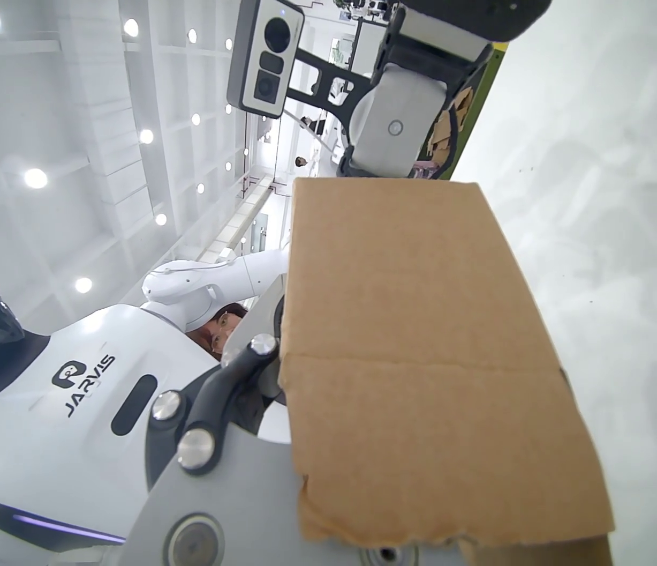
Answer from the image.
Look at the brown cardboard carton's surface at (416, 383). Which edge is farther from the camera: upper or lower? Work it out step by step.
Normal (right, down, forward): (0.10, -0.55, -0.83)
Result: Upper

